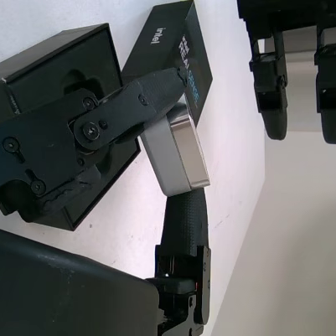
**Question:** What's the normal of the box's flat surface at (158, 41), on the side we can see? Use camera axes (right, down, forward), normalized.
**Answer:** x=-0.24, y=-0.58, z=-0.78

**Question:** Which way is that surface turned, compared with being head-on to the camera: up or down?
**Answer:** up

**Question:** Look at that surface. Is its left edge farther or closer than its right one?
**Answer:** farther

